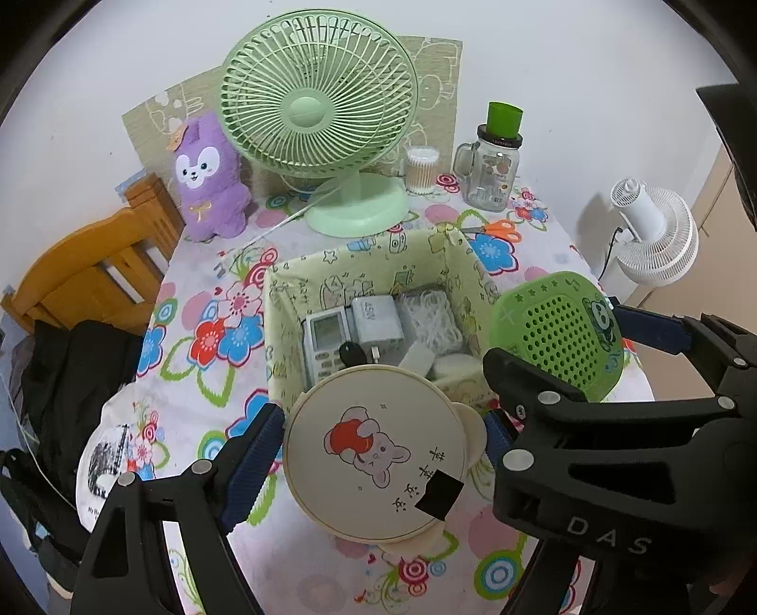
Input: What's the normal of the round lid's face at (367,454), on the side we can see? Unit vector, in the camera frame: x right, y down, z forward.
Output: x=0.01, y=-0.47, z=-0.88
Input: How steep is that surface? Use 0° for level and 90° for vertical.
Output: 8 deg.
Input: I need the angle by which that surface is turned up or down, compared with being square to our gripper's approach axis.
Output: 39 deg up.
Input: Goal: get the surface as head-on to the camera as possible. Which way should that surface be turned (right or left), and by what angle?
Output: Turn it 2 deg right.
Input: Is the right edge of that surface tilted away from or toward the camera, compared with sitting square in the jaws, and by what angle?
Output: 0 deg.
